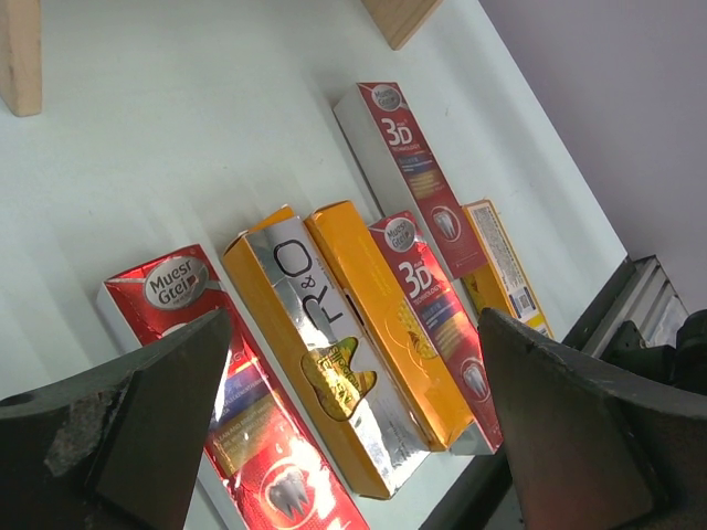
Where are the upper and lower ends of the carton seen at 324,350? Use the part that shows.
252,224 and 403,487
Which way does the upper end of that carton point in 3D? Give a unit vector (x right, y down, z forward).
x=-0.50, y=-0.87, z=0.01
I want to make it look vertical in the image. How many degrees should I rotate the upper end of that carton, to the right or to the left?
Turn it right by 30 degrees
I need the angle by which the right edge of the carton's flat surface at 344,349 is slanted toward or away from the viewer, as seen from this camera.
Away by 33 degrees
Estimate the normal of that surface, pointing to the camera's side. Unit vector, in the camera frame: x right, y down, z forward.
x=0.56, y=-0.34, z=-0.76
